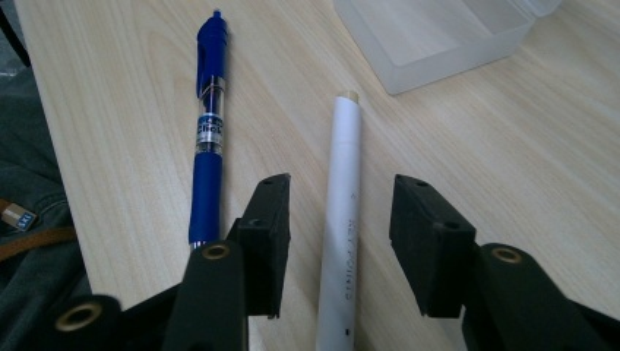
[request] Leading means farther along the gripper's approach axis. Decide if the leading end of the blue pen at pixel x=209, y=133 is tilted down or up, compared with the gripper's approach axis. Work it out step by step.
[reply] Ends: upper x=215, y=10; lower x=204, y=247
Axis, lower to upper (right, down, forward): (-0.09, -0.91, 0.41)
Fingers: (-0.01, -0.31, 0.95)
Result: up
